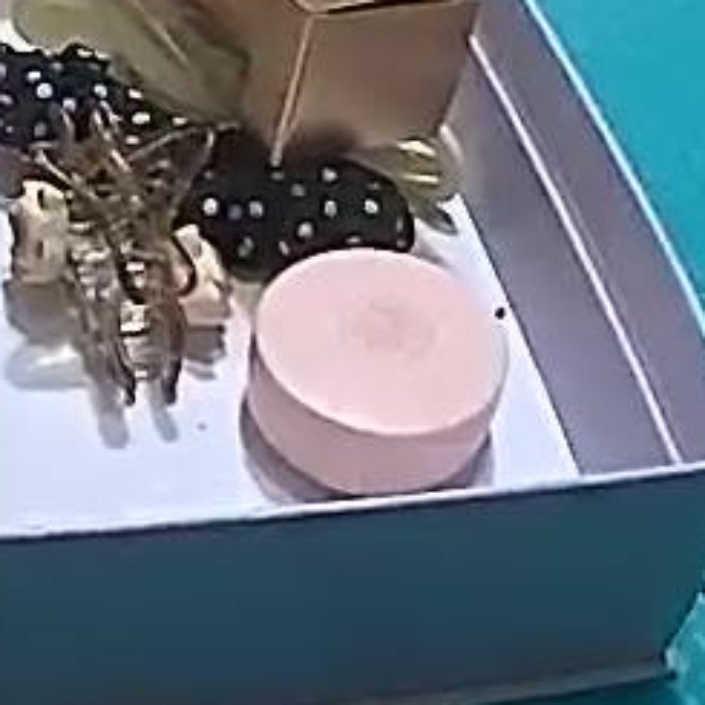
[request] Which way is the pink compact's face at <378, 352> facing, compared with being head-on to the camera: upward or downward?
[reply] Up
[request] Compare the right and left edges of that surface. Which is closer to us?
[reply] Left
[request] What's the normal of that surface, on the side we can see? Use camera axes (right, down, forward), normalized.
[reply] (0.15, -0.67, -0.73)
